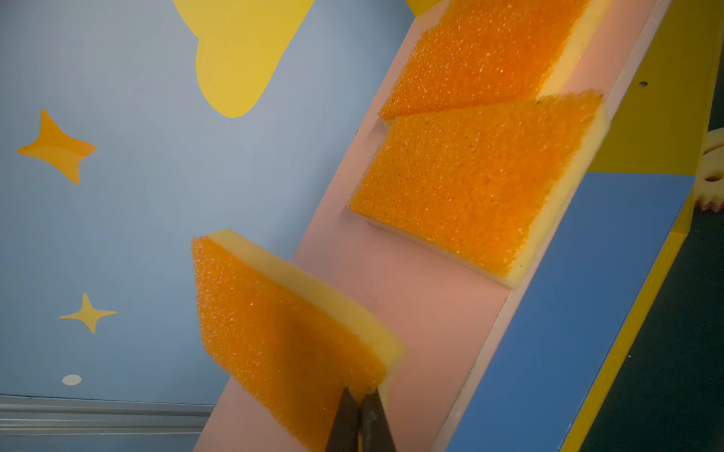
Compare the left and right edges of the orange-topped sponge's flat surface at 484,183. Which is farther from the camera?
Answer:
left
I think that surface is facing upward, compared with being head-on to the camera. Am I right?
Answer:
yes
